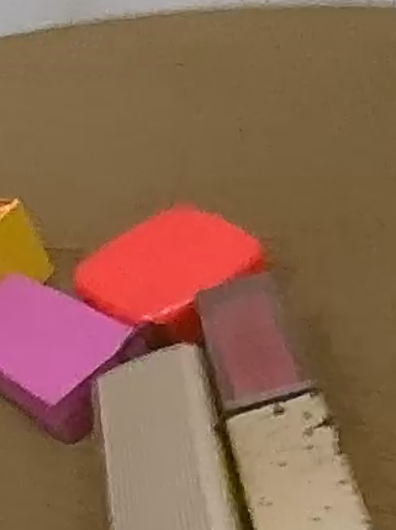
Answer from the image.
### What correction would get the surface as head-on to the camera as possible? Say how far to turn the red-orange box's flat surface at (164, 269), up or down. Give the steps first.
Normal (right, down, forward): (-0.28, -0.78, -0.56)
Result: Turn it down by 55 deg.

